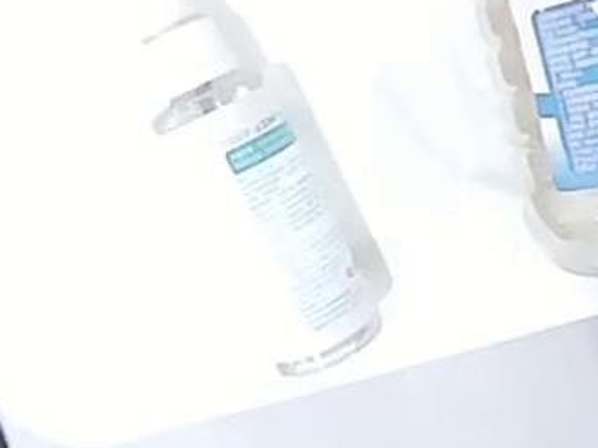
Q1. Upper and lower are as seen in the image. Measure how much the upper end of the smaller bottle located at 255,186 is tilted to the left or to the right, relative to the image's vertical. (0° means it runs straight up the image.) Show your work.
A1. Ends: upper 167,11; lower 343,359
Result: 27° left

